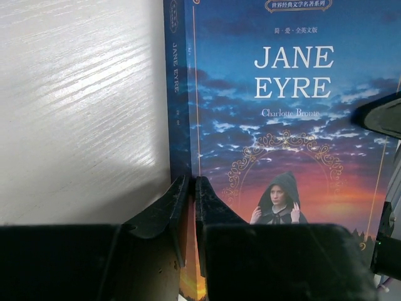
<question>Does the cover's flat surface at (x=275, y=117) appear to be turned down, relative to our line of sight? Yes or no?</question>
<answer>Yes</answer>
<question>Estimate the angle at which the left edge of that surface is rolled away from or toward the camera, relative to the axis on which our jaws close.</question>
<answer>Toward by 7 degrees</answer>
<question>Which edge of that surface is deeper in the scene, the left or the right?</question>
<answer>Right</answer>
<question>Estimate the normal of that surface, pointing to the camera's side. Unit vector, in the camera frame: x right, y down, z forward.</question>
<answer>(0.12, 0.31, -0.94)</answer>
